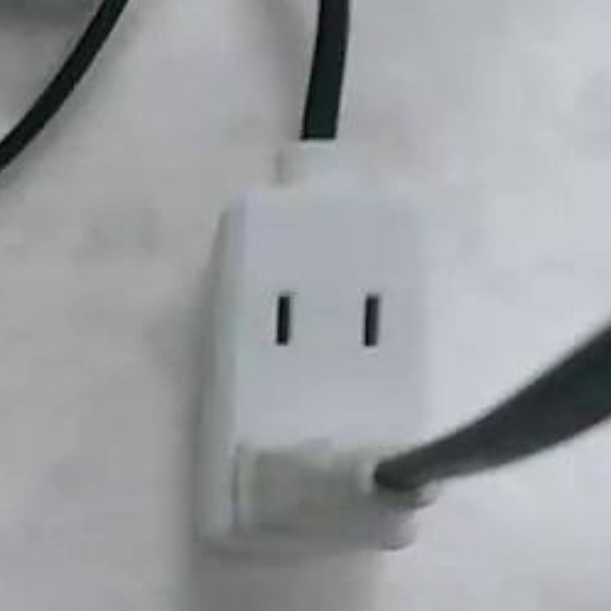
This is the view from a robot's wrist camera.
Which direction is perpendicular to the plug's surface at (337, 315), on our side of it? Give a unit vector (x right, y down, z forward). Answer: [0.13, -0.22, -0.97]
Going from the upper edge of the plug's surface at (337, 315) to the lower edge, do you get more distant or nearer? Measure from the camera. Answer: Nearer
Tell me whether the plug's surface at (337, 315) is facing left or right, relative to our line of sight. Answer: Right
